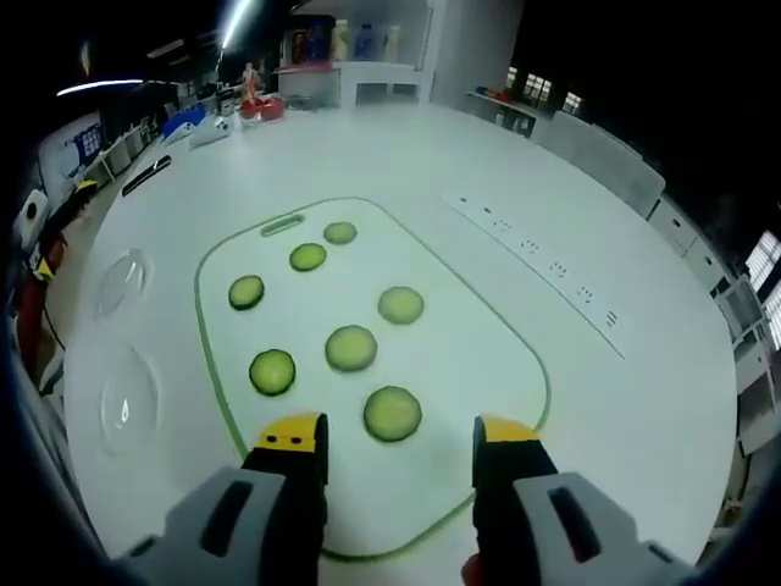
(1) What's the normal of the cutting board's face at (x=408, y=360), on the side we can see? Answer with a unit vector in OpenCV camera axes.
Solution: [0.08, -0.62, -0.78]
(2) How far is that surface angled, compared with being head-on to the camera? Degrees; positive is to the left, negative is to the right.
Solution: -8
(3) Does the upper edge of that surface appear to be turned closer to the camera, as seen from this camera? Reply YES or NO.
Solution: NO
